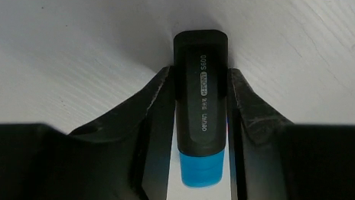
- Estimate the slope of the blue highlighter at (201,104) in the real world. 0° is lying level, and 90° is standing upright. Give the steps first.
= Ends: upper (204,29); lower (198,187)
Axis, lower to upper (right, down, forward): (0.00, -0.86, -0.50)
Up: (0.03, 0.72, -0.69)
Result: 16 degrees.
